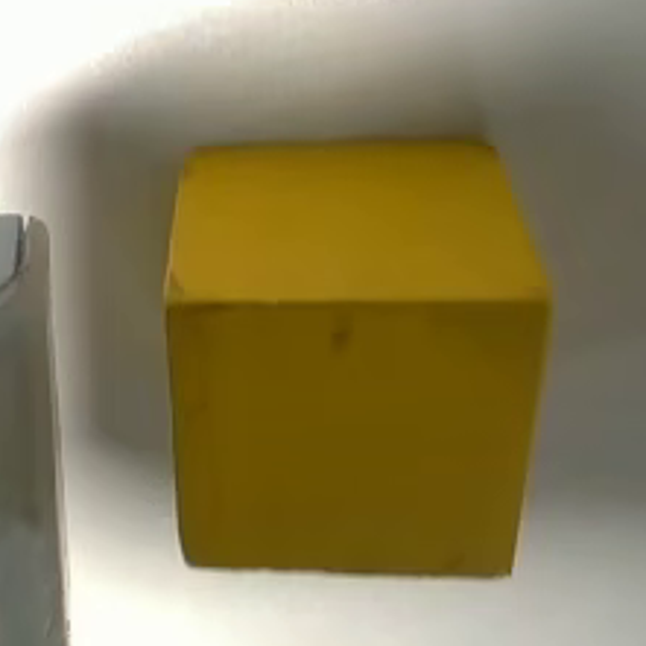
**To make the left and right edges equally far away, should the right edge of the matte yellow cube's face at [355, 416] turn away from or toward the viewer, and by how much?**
Turn it 5 degrees toward the viewer.

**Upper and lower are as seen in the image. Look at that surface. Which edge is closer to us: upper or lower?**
Upper.

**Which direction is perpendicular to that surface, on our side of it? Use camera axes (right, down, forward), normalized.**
x=0.05, y=0.47, z=-0.88

